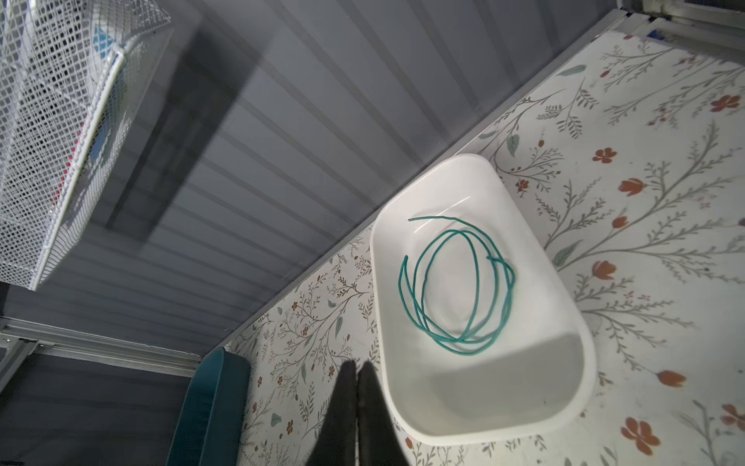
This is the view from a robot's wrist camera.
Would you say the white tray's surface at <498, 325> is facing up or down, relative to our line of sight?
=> up
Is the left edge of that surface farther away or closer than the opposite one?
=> farther away
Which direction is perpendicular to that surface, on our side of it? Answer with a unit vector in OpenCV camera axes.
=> [-0.68, -0.43, -0.60]
